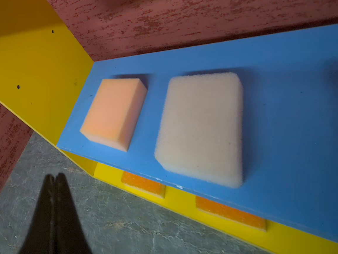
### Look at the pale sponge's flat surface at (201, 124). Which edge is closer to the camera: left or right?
the right edge

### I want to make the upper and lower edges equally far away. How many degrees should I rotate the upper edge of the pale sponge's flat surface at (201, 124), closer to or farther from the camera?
turn it closer to the camera by 31°

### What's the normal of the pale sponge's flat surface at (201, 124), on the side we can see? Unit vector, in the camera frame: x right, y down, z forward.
x=-0.33, y=-0.49, z=-0.81

